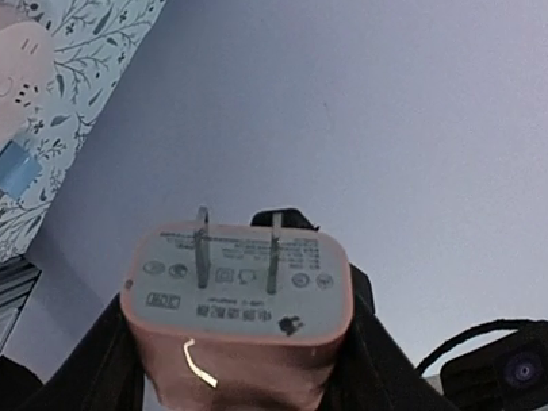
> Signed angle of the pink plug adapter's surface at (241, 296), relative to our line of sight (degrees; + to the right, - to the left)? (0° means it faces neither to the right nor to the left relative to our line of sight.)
3
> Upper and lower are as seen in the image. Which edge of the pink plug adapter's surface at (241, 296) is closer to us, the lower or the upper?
Lower
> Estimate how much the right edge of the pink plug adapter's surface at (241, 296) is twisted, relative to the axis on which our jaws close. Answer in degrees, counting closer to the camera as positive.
-3
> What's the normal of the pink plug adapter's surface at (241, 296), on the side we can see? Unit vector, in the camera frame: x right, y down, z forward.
x=0.11, y=-0.56, z=-0.82
